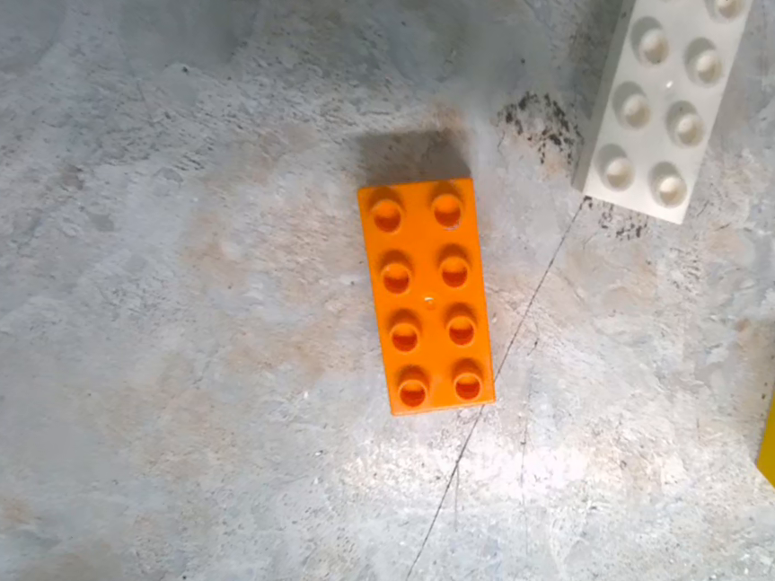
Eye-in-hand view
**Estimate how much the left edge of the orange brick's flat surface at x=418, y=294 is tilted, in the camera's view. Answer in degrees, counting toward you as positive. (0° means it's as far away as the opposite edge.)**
-4

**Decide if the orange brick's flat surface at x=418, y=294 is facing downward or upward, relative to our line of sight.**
Down

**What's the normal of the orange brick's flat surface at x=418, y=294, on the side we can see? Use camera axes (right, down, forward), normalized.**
(-0.12, 0.22, -0.97)

